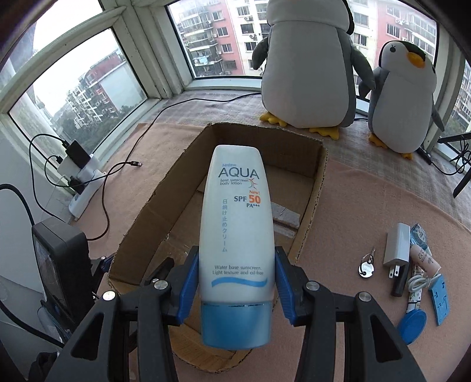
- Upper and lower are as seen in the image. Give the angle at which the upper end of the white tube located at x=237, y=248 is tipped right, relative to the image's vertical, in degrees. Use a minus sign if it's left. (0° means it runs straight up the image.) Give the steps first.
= Ends: upper x=237, y=145; lower x=237, y=349
Result: 0
